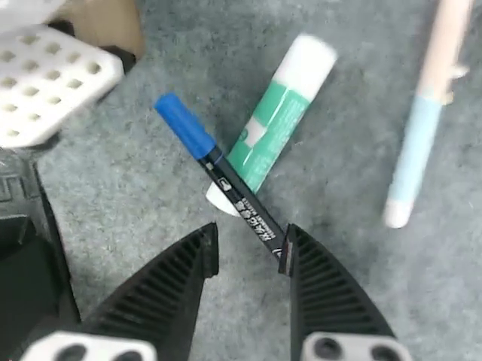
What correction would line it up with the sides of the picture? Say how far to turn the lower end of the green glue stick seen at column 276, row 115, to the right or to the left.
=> Turn it right by 30°
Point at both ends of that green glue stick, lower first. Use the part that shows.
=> column 238, row 183 and column 319, row 39
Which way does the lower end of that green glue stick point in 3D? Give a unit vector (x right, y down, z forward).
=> [-0.49, 0.87, 0.08]
